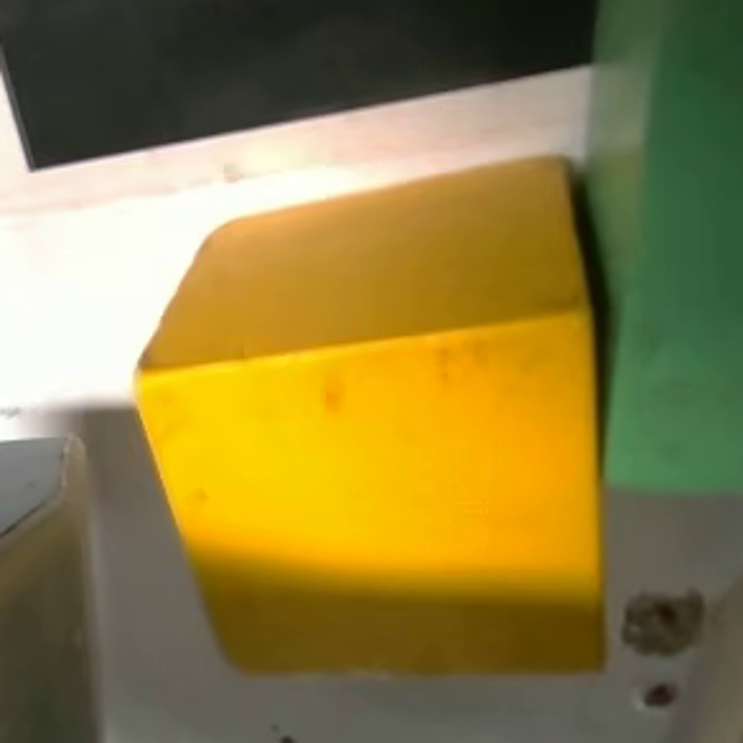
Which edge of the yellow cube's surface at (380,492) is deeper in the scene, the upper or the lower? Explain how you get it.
Normal (right, down, forward): [-0.06, 0.46, -0.88]
Result: Lower.
